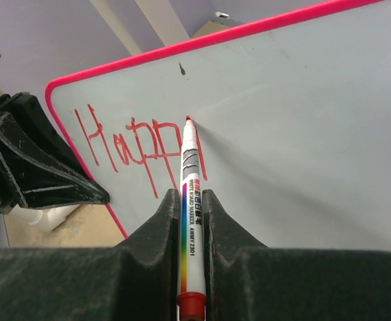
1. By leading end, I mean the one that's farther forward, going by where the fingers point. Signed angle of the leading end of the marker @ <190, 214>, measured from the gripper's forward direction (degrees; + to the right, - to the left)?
-2
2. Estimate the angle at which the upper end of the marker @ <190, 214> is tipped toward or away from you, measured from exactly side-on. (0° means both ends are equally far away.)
55° away from me
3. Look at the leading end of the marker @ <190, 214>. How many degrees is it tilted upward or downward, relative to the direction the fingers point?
14° downward
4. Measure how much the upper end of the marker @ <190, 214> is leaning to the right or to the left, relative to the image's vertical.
1° to the left
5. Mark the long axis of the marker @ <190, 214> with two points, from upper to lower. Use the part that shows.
<188, 118> and <193, 320>
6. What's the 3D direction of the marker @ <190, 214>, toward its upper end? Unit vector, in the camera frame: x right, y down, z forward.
[-0.03, -0.52, 0.85]
